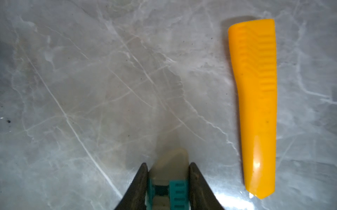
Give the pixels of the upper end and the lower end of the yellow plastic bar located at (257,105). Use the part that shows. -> (253,17) and (261,199)
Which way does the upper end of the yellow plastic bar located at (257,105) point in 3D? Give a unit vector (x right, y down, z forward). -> (-0.07, -1.00, -0.05)
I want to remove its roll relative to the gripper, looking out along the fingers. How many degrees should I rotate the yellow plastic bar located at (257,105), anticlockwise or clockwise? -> turn it 4 deg clockwise
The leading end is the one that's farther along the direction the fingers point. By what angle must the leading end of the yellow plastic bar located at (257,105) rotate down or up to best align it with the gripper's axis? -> turn it 65 deg down
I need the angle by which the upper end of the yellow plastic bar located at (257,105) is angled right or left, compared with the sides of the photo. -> 2 deg left
